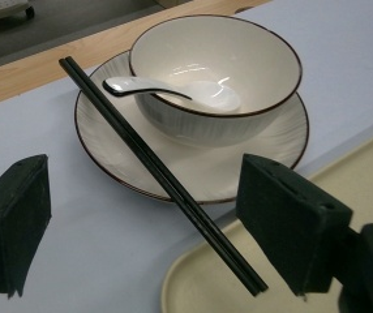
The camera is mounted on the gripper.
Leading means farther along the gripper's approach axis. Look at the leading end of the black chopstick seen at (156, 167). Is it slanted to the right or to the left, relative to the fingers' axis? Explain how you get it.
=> Ends: upper (63, 57); lower (261, 292)
Axis, lower to upper (right, down, forward): x=-0.63, y=-0.70, z=0.33
Fingers: x=-0.23, y=-0.30, z=0.92
Result: To the left
